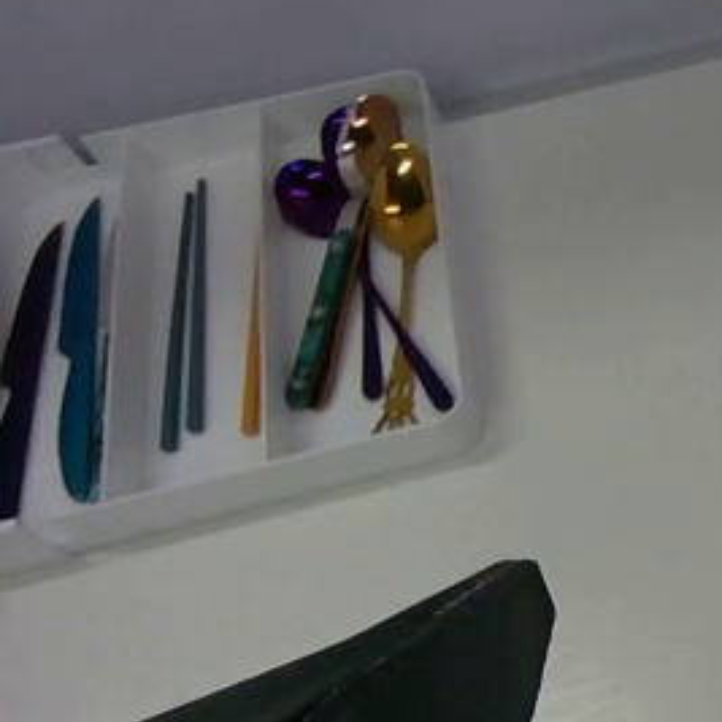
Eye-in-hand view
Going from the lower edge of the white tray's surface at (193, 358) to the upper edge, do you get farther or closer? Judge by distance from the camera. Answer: Farther
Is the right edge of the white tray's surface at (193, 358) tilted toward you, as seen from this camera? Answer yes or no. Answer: Yes
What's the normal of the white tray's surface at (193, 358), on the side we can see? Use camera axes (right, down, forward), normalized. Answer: (-0.37, -0.53, -0.77)
